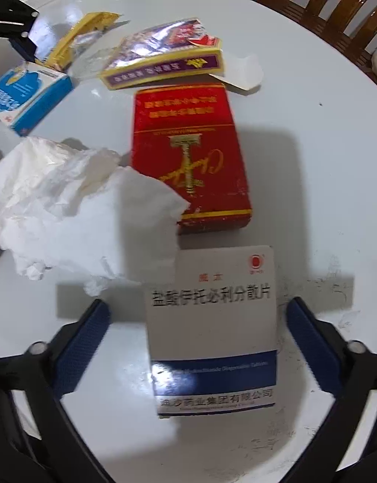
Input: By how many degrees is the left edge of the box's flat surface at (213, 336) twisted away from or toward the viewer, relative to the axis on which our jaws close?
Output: 1° toward
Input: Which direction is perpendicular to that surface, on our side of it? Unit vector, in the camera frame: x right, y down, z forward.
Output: (-0.02, -0.15, -0.99)
